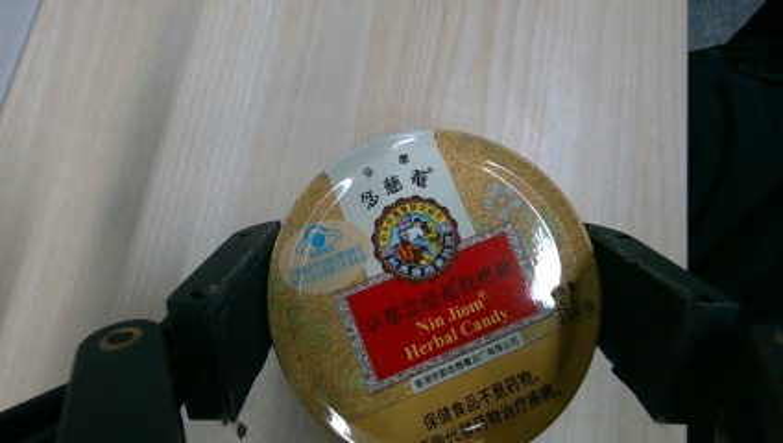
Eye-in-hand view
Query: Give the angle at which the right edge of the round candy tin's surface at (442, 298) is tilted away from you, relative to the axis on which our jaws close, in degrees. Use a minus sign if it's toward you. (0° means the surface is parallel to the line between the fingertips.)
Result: 2
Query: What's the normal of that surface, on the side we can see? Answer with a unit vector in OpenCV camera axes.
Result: x=0.04, y=-0.15, z=-0.99
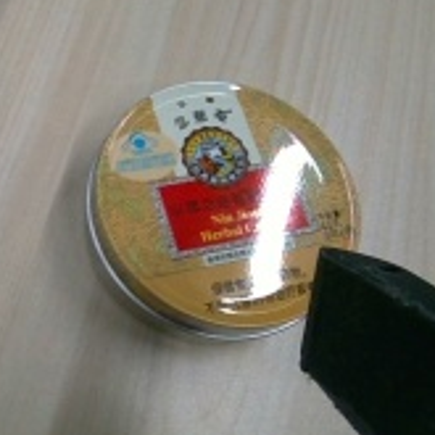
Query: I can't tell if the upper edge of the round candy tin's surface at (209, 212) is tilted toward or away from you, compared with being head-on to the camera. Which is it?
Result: Away from me.
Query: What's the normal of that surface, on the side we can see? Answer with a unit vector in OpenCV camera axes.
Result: x=0.34, y=-0.38, z=-0.86
